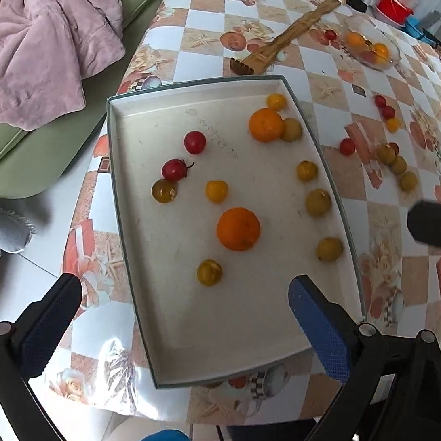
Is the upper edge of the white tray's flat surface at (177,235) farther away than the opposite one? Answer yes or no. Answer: Yes.
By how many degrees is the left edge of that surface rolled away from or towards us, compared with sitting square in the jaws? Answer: 2° away.
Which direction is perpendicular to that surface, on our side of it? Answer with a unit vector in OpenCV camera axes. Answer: [0.13, -0.20, -0.97]
